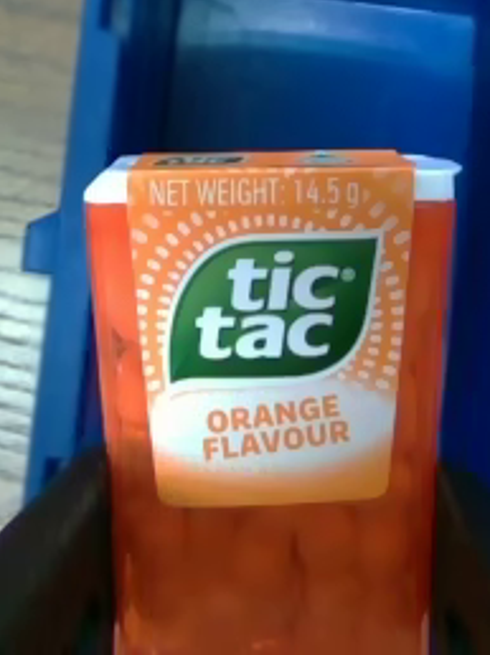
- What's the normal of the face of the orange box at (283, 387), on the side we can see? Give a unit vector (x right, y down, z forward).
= x=-0.02, y=0.34, z=-0.94
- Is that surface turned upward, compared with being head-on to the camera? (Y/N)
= N
